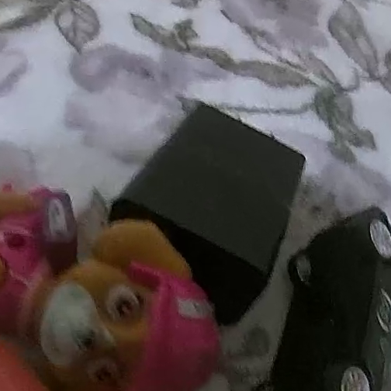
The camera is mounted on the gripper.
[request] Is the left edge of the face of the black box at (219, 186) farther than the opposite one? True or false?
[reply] false
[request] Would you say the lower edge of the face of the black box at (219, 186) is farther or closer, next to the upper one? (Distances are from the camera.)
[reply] closer
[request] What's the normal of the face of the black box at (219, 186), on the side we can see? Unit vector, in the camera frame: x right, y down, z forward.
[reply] (0.24, -0.65, -0.72)
